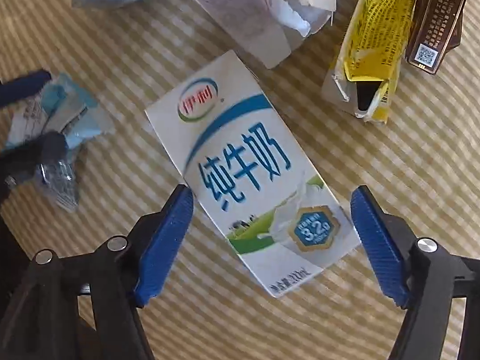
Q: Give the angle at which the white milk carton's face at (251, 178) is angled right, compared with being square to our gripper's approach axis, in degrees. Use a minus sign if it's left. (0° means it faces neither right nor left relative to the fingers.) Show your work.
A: Normal (right, down, forward): (-0.10, 0.11, -0.99)
Fingers: (0.11, -0.45, 0.88)
Result: 1
